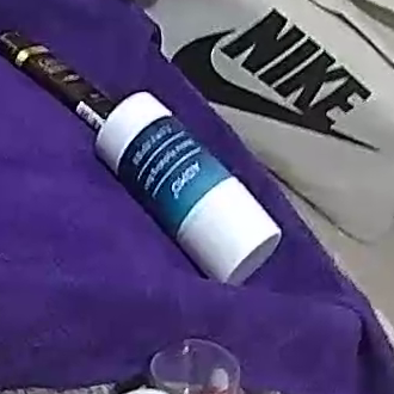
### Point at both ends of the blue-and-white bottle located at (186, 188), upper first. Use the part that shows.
(111, 111) and (256, 271)

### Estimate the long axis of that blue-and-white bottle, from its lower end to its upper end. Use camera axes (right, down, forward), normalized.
x=-0.67, y=-0.69, z=0.28

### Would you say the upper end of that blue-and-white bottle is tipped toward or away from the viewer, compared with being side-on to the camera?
away

